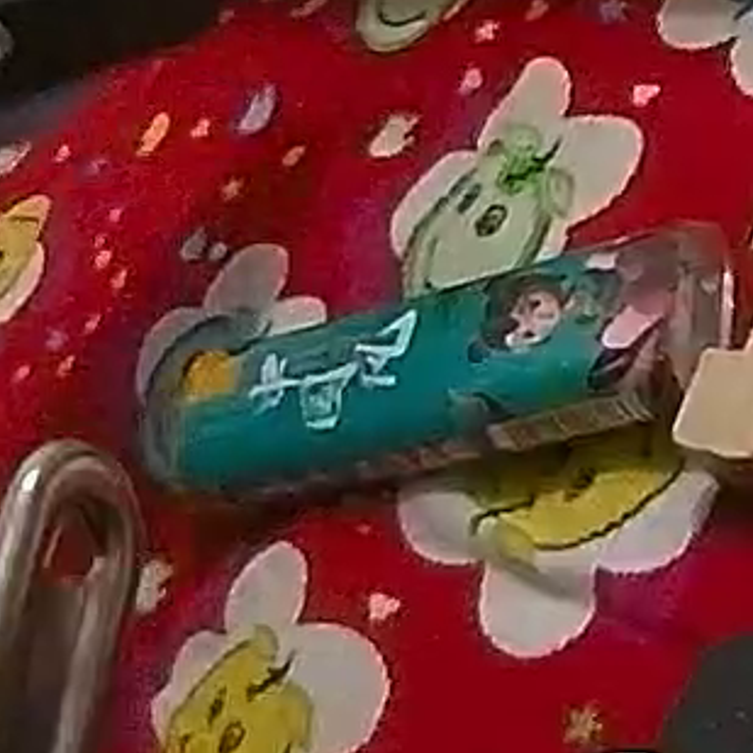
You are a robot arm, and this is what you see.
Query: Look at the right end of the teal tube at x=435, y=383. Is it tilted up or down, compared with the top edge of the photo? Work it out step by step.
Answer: Ends: right x=738, y=309; left x=137, y=454
Result: Up
